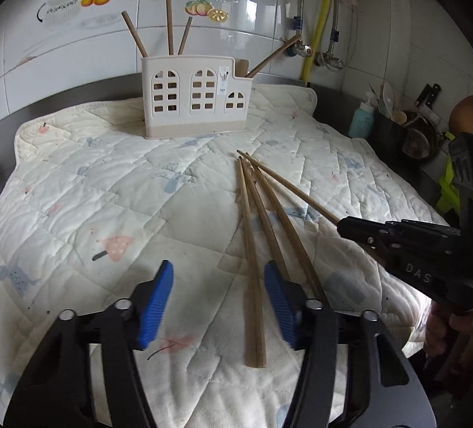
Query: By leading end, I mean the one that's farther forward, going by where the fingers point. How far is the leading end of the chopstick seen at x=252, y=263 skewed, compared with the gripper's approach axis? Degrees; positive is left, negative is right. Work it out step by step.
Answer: Ends: upper x=238, y=157; lower x=260, y=367
Axis, lower to upper (right, down, forward): [-0.06, -0.70, 0.71]
Fingers: [-0.09, -0.27, 0.96]
Result: -1
